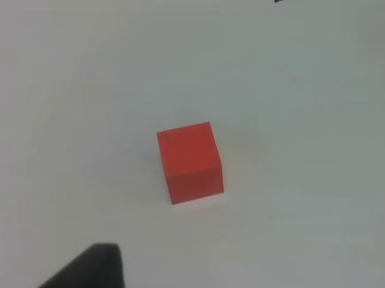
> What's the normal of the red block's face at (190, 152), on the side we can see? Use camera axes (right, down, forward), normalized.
x=-0.10, y=-0.57, z=-0.82
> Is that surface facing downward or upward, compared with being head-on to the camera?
up
